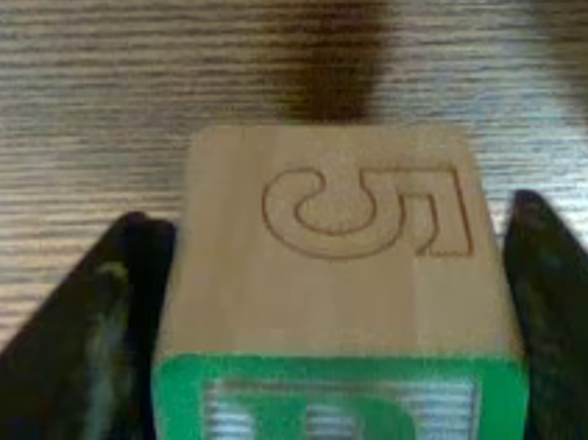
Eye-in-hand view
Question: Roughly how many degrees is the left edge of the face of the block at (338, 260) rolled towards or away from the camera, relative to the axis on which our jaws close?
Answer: away by 2 deg

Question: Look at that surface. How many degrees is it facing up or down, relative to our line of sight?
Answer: up by 41 deg

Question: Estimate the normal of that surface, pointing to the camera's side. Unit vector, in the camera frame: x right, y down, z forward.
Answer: [-0.03, -0.69, -0.72]

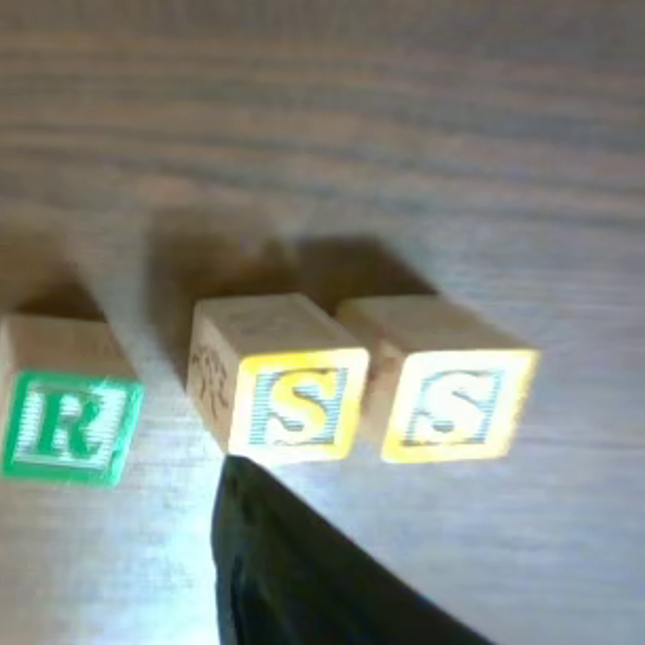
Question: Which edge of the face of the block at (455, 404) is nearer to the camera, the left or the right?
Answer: left

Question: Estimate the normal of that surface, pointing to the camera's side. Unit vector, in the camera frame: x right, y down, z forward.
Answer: [0.45, 0.43, -0.79]

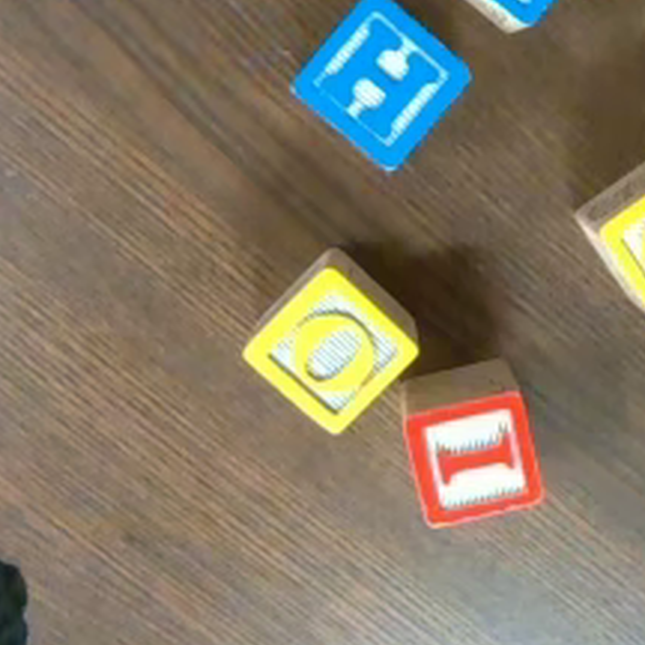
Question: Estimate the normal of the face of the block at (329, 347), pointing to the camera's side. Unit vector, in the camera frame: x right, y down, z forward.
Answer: [-0.05, 0.22, -0.97]

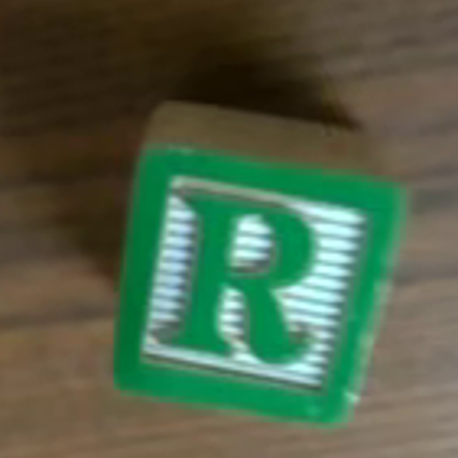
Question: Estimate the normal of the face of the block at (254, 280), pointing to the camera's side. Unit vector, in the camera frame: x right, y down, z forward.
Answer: [-0.01, 0.24, -0.97]

